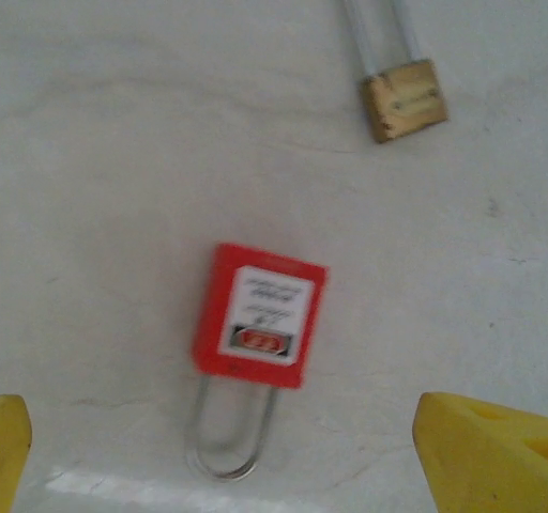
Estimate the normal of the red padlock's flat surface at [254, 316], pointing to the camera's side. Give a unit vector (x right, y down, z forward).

x=0.33, y=0.01, z=-0.94

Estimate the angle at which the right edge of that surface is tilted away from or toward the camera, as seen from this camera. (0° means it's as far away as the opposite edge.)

away by 17°

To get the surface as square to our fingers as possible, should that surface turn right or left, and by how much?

turn it left by 13°

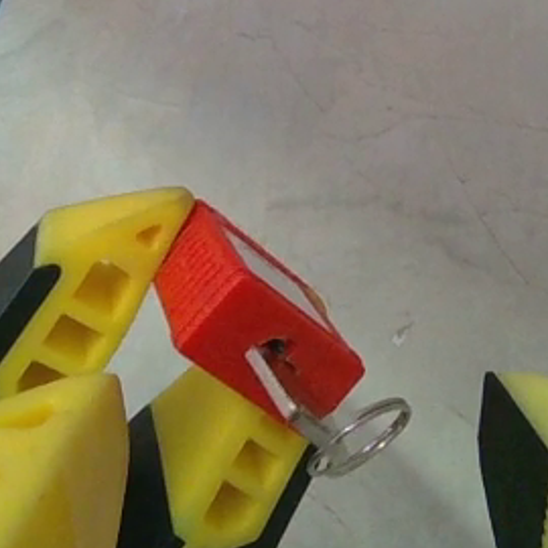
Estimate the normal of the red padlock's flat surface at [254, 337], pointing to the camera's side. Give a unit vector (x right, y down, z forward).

x=0.28, y=0.43, z=-0.86

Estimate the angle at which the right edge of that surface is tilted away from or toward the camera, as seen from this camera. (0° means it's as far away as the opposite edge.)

away by 18°

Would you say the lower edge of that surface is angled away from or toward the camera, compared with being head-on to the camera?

away

